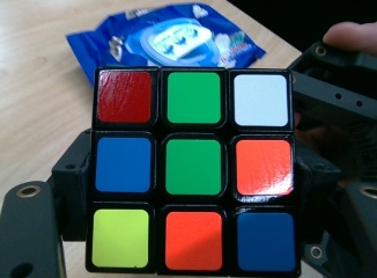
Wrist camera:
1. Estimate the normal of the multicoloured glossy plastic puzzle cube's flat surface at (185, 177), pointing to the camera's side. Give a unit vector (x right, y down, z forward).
[0.05, -0.11, -0.99]
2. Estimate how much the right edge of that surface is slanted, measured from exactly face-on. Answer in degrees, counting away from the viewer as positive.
2
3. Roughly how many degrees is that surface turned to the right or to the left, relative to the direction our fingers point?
to the left by 5 deg
